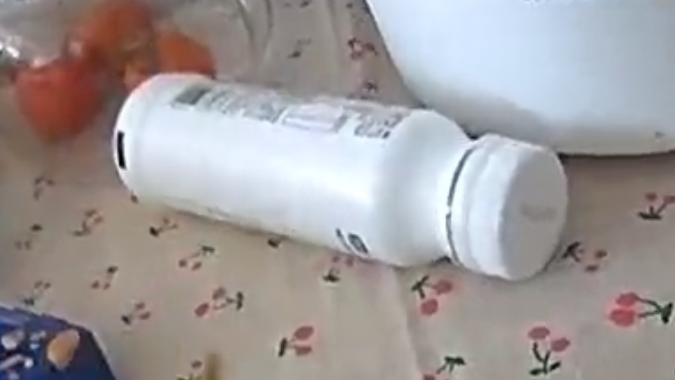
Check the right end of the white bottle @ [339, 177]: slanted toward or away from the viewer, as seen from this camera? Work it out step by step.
Ends: right [564, 230]; left [112, 128]
Axis, left to right (right, down, forward): (0.78, 0.18, -0.60)
Result: toward
